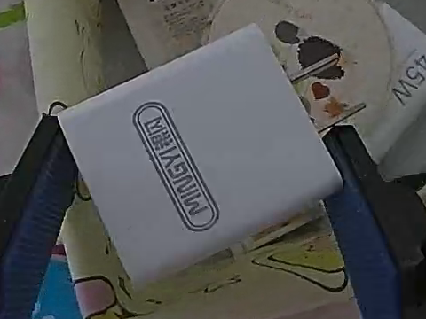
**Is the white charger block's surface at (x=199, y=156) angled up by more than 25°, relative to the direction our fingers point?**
Yep.

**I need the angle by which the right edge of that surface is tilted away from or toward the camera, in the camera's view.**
0°.

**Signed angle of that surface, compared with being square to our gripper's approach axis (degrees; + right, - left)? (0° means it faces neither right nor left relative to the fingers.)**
-2

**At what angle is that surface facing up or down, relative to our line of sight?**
7° up.

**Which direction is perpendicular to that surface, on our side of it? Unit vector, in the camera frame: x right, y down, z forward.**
(0.03, -0.11, -0.99)

